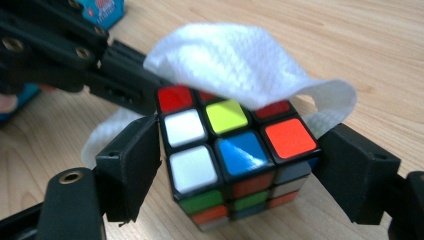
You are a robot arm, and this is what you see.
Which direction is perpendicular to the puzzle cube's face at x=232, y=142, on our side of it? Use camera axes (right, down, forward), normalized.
(-0.03, -0.57, -0.82)

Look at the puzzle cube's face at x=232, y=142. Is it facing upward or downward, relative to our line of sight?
up

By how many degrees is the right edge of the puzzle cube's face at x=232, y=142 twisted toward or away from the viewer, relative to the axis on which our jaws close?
2 degrees toward

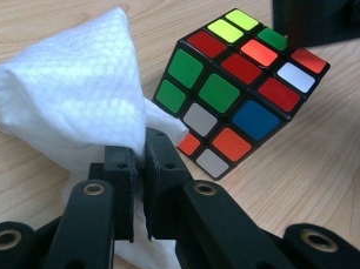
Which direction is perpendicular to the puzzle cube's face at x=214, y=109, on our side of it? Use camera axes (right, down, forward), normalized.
(-0.54, 0.49, -0.68)

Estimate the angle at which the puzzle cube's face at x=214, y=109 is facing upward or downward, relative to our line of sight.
29 degrees down

